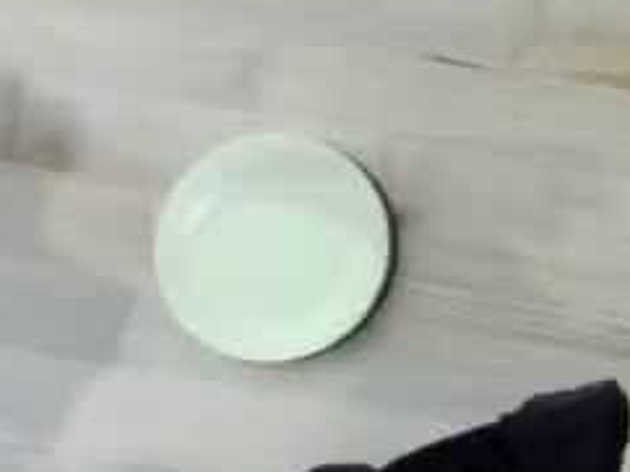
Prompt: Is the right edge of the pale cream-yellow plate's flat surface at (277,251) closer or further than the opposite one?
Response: closer

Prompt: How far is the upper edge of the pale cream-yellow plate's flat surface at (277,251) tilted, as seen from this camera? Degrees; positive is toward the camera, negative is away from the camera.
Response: -9

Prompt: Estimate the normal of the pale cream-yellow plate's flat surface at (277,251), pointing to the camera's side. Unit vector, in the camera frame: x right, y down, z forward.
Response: x=-0.47, y=-0.15, z=-0.87

